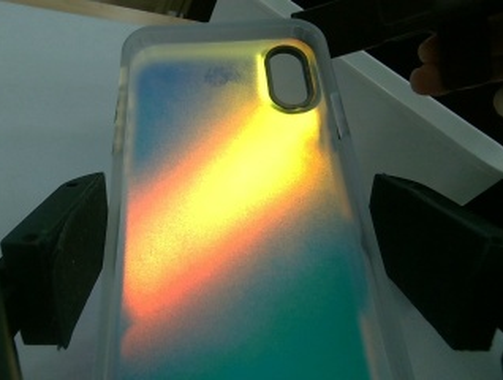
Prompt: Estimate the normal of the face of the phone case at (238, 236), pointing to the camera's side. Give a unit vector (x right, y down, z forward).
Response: (0.10, -0.46, -0.88)

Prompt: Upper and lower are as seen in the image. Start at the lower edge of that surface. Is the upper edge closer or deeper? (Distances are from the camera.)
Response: deeper

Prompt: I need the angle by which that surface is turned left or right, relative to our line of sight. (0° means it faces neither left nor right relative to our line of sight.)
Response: right by 4 deg

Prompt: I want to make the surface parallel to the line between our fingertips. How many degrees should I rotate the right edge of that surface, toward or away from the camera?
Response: turn it away from the camera by 2 deg

